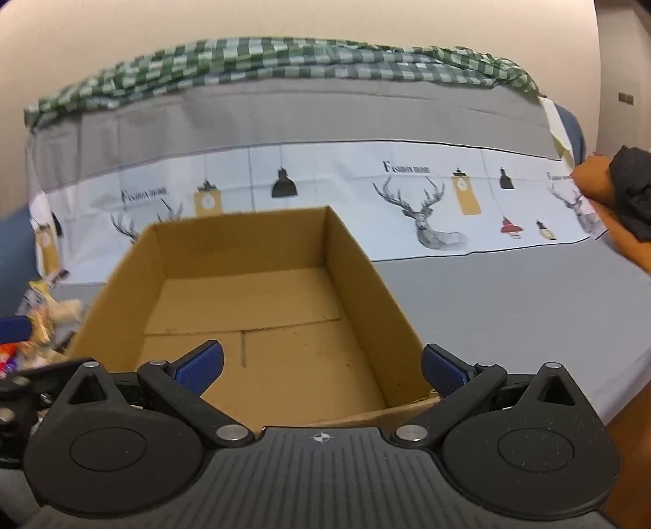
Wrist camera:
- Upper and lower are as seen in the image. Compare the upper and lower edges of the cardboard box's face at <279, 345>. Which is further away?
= upper
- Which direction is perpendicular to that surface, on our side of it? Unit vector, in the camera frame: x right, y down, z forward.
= x=-0.01, y=-0.86, z=-0.51
